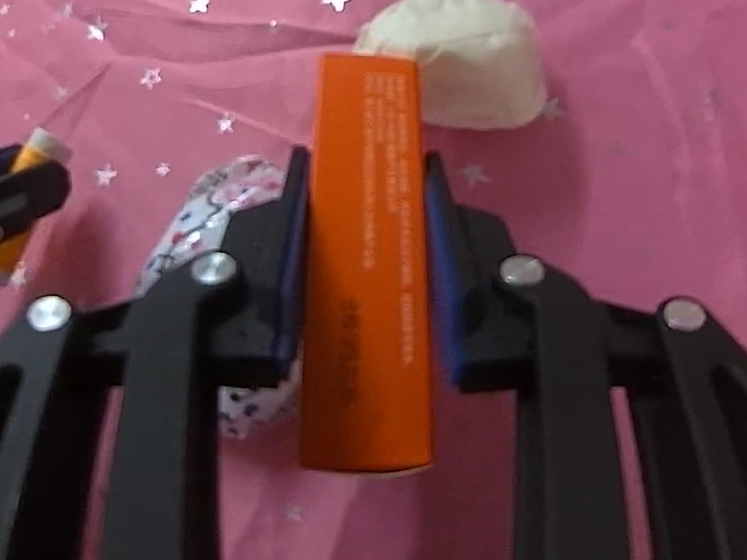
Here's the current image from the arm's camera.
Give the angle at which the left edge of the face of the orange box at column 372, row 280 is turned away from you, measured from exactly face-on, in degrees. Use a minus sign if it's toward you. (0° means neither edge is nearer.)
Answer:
-5
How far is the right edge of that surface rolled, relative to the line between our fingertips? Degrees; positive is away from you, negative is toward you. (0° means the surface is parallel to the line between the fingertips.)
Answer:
4
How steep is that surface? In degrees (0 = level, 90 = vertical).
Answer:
15°.
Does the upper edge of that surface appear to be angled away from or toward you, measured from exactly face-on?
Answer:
Away from me.
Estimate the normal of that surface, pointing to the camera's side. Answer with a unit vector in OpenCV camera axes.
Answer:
[0.08, -0.28, -0.96]
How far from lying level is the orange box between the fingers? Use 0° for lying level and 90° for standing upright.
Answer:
2°.
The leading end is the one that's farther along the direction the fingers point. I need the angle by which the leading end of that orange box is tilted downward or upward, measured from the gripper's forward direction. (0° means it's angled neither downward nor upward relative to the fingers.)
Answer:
Upward by 34°.
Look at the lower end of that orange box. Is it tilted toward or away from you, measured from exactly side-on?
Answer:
Toward me.
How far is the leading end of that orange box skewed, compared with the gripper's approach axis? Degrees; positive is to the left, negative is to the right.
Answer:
-1
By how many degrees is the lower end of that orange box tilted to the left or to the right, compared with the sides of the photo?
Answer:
To the left by 1°.
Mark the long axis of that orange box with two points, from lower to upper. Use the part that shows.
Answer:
column 365, row 473 and column 370, row 53
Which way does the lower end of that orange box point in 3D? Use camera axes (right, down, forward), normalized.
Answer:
[-0.01, 0.96, -0.28]
